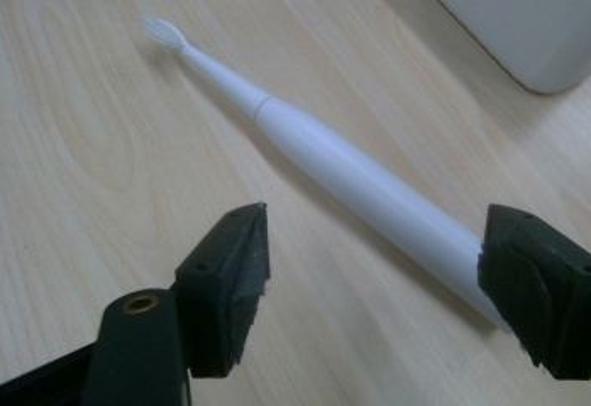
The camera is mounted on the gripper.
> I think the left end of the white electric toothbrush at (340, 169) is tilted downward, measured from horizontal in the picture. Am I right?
no
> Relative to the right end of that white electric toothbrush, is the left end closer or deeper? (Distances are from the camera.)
deeper
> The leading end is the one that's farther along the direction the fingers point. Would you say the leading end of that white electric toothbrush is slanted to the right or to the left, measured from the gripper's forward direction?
left
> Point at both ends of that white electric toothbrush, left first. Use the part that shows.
(142, 14) and (523, 313)
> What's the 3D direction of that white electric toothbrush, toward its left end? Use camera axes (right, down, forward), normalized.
[-0.73, -0.62, 0.28]
